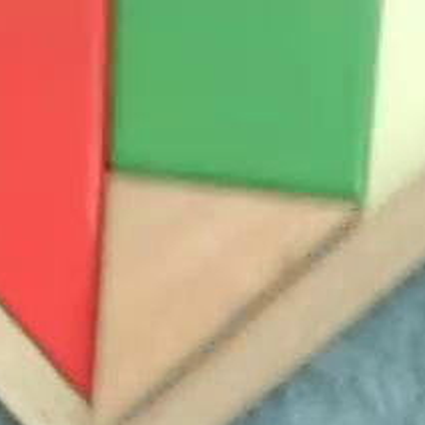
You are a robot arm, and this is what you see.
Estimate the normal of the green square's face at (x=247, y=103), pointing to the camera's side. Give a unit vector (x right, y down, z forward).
[-0.14, -0.09, -0.99]
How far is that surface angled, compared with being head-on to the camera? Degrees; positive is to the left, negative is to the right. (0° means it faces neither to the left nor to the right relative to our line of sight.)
6
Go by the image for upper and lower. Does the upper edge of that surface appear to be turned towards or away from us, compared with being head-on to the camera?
Away from us.
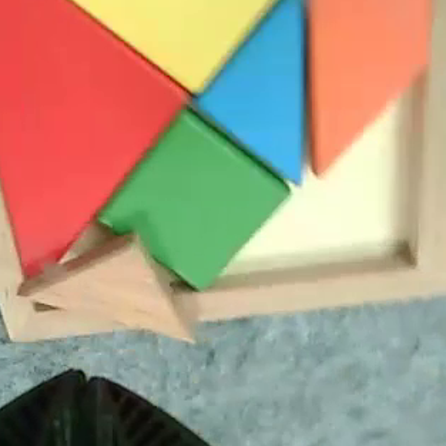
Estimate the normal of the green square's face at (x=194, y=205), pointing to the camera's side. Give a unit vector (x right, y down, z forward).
[0.07, 0.39, -0.92]
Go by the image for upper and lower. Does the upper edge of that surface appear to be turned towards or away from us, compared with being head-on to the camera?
Towards us.
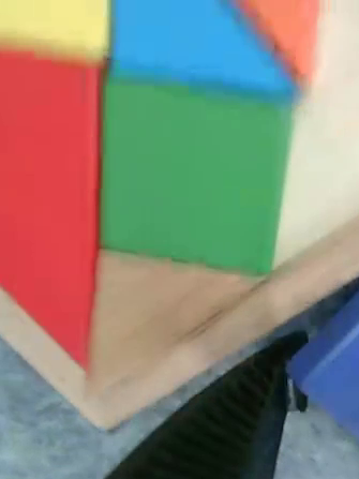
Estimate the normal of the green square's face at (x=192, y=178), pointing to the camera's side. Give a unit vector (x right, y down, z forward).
[-0.29, 0.34, -0.89]
